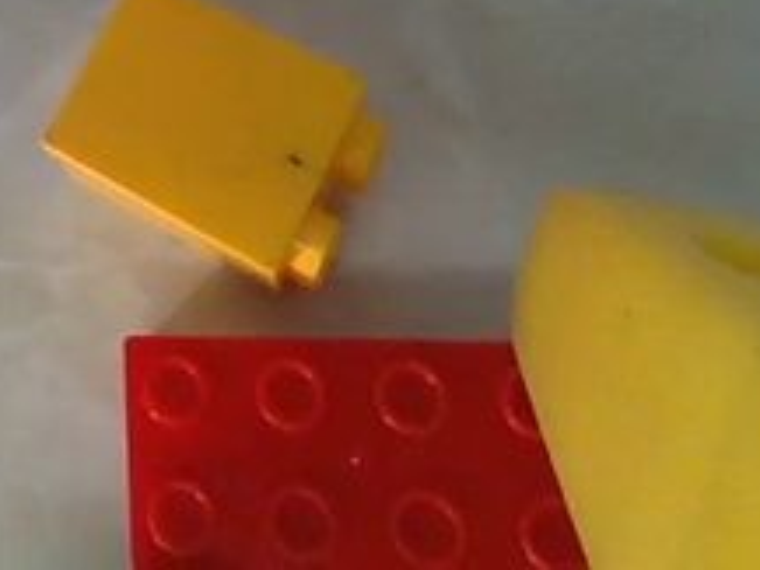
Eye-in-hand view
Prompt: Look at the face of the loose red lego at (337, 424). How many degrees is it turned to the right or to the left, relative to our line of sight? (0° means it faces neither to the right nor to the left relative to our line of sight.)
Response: 1° left

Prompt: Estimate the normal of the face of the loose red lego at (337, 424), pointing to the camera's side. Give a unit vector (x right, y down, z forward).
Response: (0.01, -0.16, -0.99)

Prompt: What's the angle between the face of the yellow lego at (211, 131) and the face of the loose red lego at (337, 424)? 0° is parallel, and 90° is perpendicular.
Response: 3°

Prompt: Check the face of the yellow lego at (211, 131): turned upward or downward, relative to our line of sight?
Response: up

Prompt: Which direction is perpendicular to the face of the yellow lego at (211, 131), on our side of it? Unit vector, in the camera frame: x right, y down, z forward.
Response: (0.03, -0.11, -0.99)

